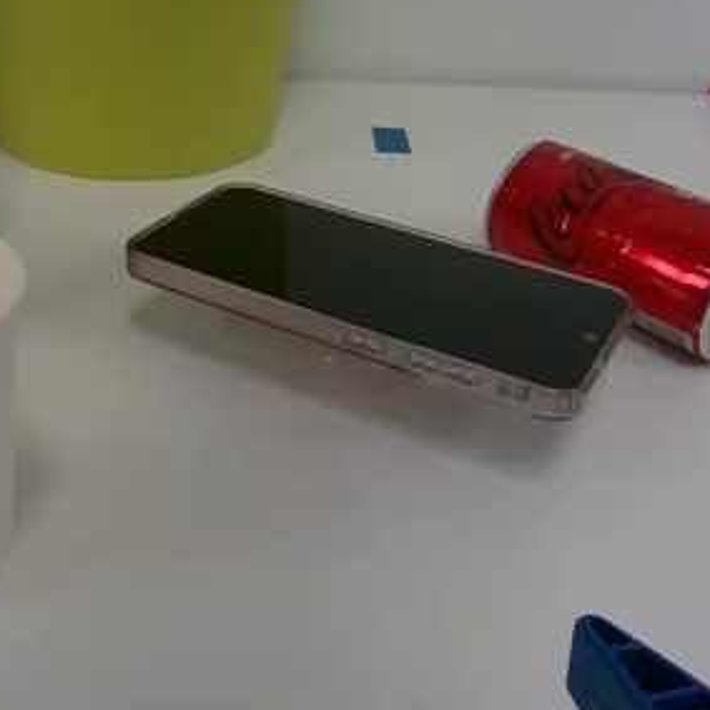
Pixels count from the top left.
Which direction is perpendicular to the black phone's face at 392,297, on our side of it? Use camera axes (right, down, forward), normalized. [0.11, -0.85, -0.52]
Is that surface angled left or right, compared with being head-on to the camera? right
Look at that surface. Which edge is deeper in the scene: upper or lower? the upper edge
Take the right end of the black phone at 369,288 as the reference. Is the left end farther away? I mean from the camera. yes
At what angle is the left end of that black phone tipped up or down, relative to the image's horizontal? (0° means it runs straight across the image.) up by 17°
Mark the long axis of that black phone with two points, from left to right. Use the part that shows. 136,216 and 615,366
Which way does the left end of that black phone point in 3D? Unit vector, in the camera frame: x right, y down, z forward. [-0.89, -0.31, 0.33]
